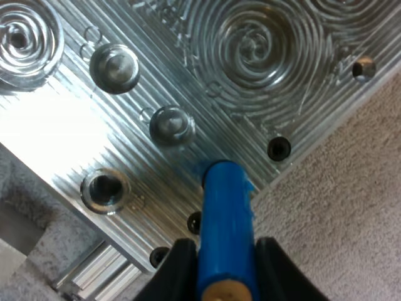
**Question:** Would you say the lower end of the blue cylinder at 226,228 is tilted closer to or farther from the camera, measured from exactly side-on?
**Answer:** Closer.

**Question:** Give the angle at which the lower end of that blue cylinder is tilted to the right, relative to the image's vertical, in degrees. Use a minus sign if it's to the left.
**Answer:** 2

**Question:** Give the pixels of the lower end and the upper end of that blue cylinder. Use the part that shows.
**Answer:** 229,300 and 224,161

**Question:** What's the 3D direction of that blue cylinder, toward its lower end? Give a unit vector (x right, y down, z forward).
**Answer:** x=-0.04, y=0.38, z=-0.92

